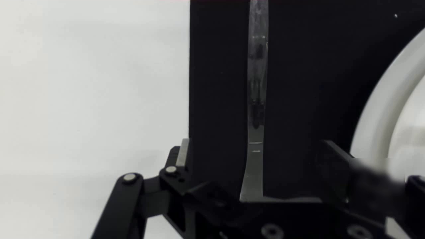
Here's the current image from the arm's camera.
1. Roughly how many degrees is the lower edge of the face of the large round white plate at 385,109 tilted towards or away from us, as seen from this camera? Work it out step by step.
Normal (right, down, forward): x=0.00, y=0.12, z=-0.99
Result: Away from us by 6 deg.
